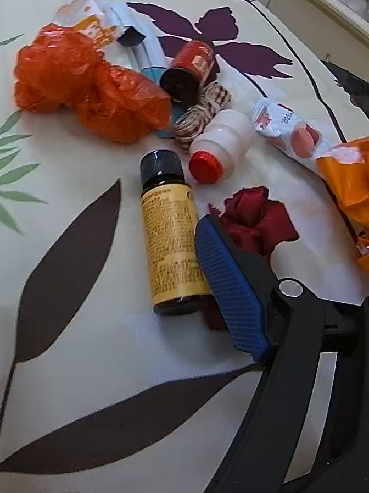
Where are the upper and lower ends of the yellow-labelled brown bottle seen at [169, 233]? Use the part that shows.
[155, 150] and [180, 315]
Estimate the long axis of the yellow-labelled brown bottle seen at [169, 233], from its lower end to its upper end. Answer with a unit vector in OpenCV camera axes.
(-0.16, -0.91, 0.39)
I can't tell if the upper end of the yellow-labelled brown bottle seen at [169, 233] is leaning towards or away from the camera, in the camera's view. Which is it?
Away.
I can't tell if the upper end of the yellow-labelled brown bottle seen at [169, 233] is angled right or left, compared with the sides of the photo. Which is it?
Left.
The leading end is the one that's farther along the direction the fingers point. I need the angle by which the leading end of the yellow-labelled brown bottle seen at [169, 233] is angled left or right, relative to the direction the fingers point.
0°.
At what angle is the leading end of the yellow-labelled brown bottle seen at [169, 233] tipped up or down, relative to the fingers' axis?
31° up.
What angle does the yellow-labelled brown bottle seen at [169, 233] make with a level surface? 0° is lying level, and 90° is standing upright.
3°.
